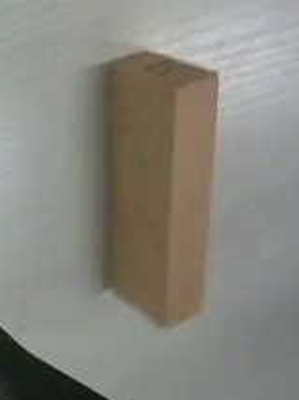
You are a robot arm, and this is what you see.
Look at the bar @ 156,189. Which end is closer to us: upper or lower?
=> upper
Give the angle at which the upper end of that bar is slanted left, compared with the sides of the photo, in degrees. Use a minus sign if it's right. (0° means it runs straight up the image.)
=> -1
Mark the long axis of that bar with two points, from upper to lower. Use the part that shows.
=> 159,50 and 154,326
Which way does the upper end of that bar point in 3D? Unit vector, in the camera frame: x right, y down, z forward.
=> (0.01, -0.87, -0.49)
